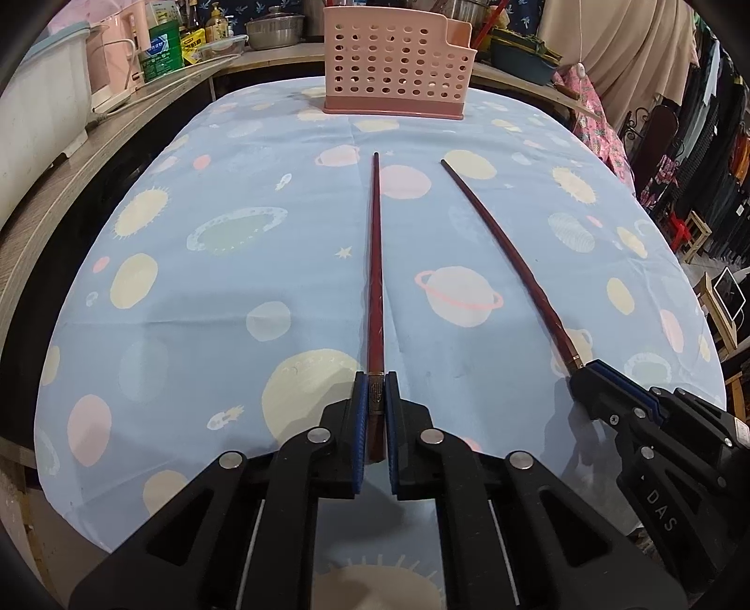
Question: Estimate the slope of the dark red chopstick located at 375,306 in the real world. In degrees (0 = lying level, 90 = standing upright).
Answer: 1 degree.

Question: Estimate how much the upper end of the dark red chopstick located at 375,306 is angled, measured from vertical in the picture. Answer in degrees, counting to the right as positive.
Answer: 0

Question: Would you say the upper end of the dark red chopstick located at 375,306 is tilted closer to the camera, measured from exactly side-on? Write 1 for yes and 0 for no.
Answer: 0

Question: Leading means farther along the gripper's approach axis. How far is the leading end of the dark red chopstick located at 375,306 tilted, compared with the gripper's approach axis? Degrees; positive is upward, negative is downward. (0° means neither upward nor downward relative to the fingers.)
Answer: 42

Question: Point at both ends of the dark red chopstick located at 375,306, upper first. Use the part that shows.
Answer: 375,152 and 375,461

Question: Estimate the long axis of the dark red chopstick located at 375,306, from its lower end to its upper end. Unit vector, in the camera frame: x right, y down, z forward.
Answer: x=0.00, y=-0.84, z=0.54

